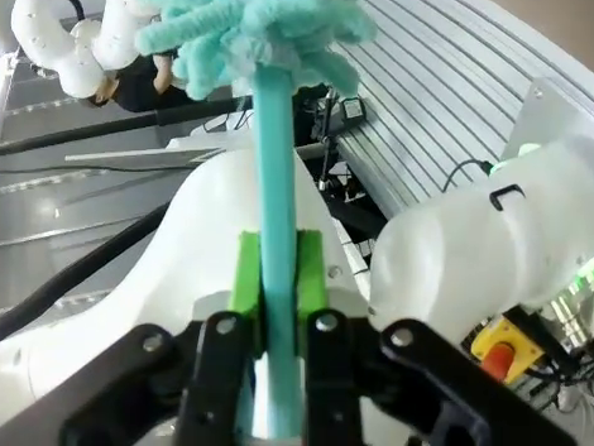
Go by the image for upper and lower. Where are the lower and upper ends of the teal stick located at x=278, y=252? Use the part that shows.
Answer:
x=284, y=437 and x=270, y=65
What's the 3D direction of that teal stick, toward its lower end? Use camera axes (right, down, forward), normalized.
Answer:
[0.03, 0.96, 0.28]
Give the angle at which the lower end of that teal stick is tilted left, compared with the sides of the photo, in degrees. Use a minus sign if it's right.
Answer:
-2
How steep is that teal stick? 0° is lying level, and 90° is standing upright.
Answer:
7 degrees.
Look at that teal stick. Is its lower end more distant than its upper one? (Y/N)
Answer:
Y
